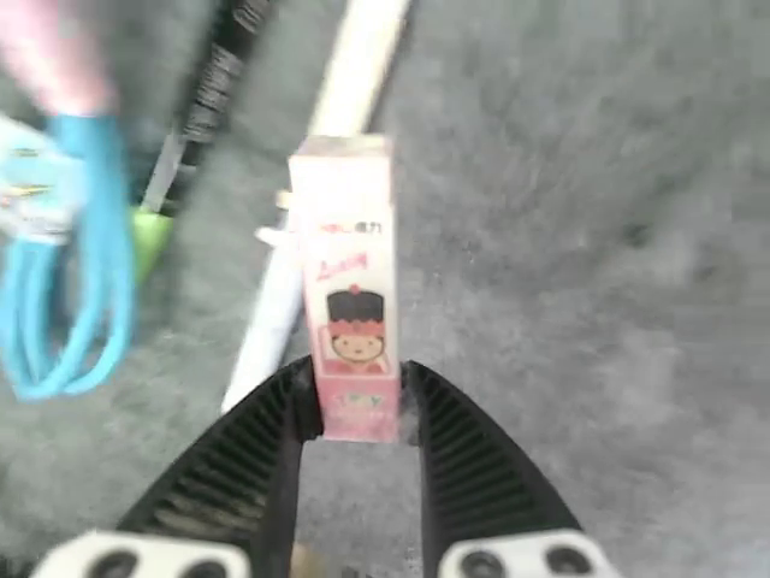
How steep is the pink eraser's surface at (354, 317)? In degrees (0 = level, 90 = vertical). 9°.
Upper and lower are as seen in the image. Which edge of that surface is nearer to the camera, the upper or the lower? Upper.
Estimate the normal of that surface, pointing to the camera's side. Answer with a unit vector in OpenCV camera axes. x=-0.04, y=0.56, z=-0.83
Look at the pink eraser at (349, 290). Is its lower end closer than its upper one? No.
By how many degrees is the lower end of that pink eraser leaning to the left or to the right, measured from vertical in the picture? 5° right.
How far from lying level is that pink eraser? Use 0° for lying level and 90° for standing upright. 9°.
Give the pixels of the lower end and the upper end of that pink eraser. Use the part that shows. (362, 445) and (335, 135)
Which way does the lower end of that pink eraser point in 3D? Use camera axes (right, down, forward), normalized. x=0.03, y=0.83, z=0.56
